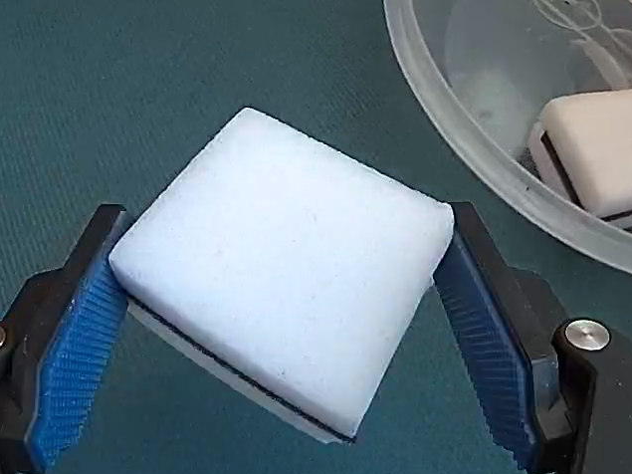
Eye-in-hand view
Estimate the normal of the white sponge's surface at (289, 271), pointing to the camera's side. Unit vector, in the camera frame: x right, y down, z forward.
x=0.11, y=-0.45, z=-0.89
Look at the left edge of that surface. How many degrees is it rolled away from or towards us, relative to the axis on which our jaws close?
4 degrees towards
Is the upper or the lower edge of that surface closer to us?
lower
